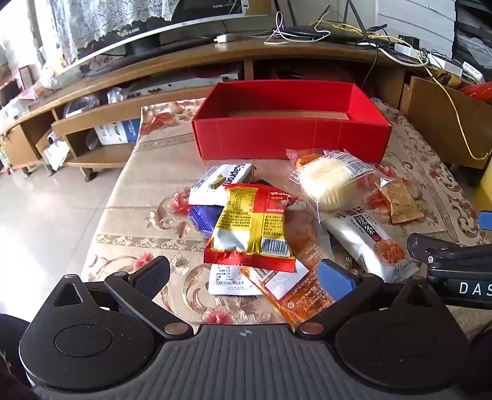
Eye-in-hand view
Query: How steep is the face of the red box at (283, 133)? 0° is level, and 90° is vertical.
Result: 89°
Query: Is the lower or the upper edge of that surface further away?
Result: lower
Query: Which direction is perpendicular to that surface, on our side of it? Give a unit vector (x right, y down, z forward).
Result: [-0.11, 0.72, -0.68]
